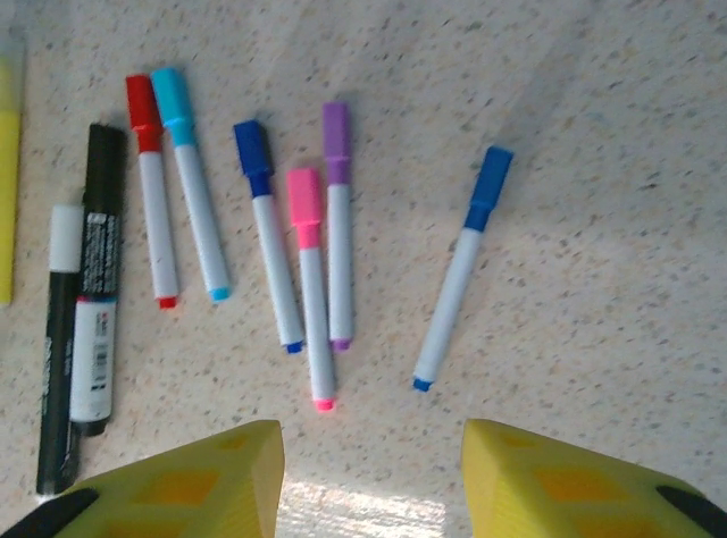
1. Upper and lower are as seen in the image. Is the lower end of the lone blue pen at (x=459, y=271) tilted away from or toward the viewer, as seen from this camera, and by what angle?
2 deg away from the viewer
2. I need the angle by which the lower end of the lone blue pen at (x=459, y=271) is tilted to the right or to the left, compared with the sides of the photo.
18 deg to the left
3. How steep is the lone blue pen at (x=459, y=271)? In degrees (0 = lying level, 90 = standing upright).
3 deg
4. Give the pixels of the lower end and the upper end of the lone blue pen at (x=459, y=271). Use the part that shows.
(x=419, y=390) and (x=500, y=148)
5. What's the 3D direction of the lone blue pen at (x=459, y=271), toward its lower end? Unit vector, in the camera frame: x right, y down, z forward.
x=-0.29, y=0.95, z=0.09
